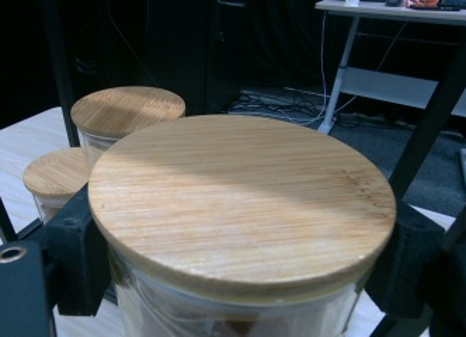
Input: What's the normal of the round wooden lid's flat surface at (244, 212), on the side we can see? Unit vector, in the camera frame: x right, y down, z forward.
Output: (0.08, -0.83, -0.55)
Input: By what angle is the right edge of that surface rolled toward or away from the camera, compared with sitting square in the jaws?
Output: 1 deg away.
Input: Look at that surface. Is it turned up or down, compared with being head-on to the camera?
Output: Up.
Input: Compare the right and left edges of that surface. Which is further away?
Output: Right.
